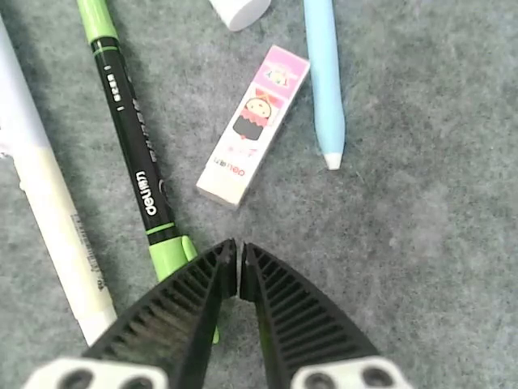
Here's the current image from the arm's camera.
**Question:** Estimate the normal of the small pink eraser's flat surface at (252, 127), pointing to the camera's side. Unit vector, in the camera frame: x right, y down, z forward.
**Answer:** x=0.08, y=-0.13, z=-0.99

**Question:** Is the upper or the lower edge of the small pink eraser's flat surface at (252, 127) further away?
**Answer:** upper

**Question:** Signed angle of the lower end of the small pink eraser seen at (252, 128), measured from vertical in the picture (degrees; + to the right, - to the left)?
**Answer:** -29

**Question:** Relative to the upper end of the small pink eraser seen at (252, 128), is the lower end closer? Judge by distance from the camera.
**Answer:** yes

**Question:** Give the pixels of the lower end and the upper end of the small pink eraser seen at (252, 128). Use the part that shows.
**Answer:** (213, 199) and (294, 52)

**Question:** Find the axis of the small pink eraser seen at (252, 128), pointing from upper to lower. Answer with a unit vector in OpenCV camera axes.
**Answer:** x=-0.46, y=0.87, z=-0.15

